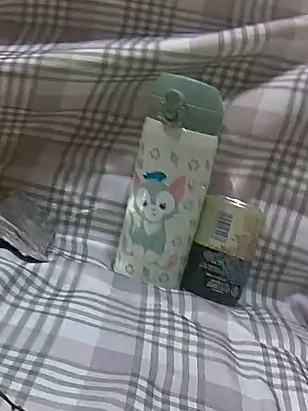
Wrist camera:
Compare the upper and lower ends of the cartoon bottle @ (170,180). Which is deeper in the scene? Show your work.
Ends: upper (192,79); lower (143,282)
Axis, lower to upper (right, down, forward): (0.25, -0.94, -0.25)
Result: Lower.
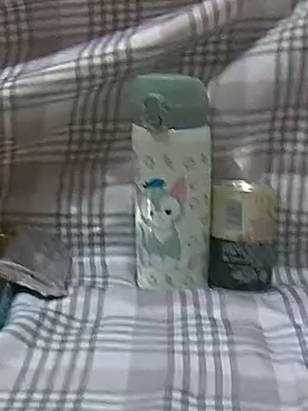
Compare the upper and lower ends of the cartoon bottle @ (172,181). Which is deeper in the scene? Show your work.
Ends: upper (169,73); lower (171,289)
Axis, lower to upper (right, down, forward): (0.00, -0.95, -0.31)
Result: Lower.
